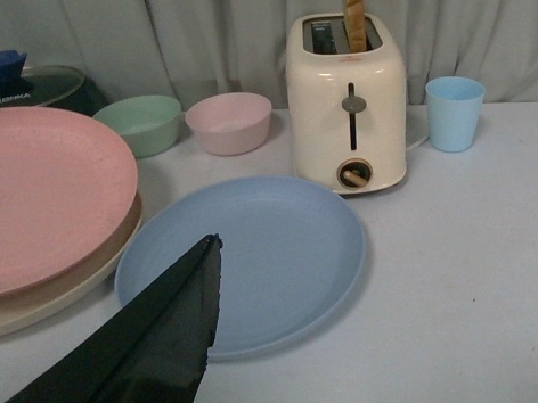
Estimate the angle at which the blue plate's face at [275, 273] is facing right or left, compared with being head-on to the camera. Left by 11°
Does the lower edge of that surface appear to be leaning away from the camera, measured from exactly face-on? No
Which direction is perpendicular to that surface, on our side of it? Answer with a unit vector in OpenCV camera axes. x=-0.14, y=-0.77, z=-0.62
